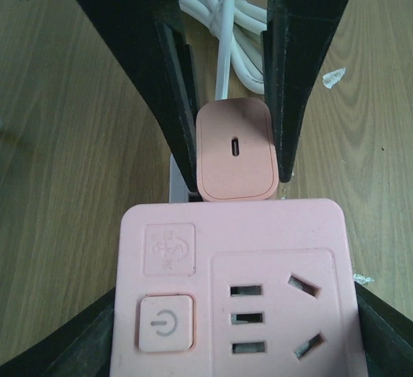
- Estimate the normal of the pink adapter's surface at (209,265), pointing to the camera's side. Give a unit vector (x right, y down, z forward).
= (-0.07, -0.35, -0.94)
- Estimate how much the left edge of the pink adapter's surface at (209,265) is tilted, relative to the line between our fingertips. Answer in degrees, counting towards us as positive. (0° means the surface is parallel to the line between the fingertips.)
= 2
